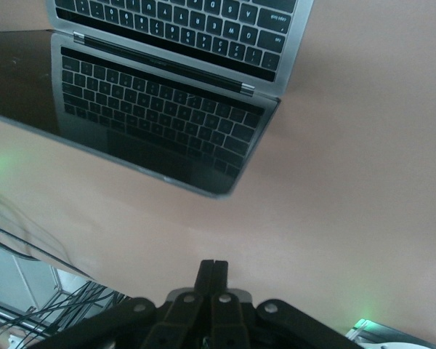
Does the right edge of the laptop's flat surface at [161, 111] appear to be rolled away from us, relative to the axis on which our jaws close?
yes
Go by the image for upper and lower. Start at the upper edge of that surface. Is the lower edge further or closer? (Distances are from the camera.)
closer
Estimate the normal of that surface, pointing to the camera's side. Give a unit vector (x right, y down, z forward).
[0.14, -0.73, -0.66]
